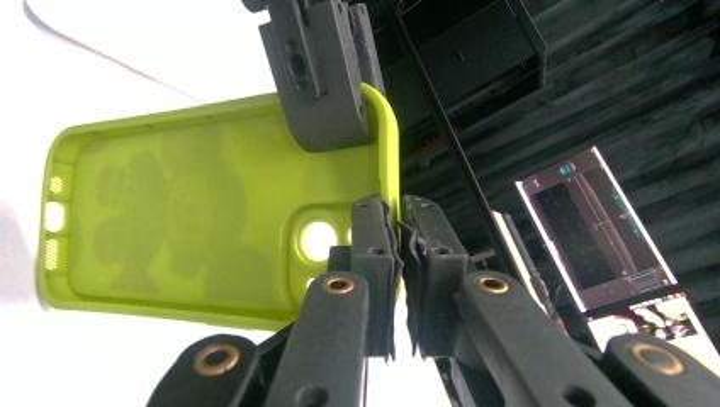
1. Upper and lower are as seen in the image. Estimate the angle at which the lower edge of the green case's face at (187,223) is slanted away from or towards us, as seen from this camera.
towards us by 3°
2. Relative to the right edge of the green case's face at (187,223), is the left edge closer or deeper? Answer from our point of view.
deeper
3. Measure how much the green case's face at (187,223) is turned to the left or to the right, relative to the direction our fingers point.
to the left by 19°
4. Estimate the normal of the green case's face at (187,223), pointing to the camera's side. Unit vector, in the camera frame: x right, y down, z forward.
[-0.29, -0.08, -0.95]
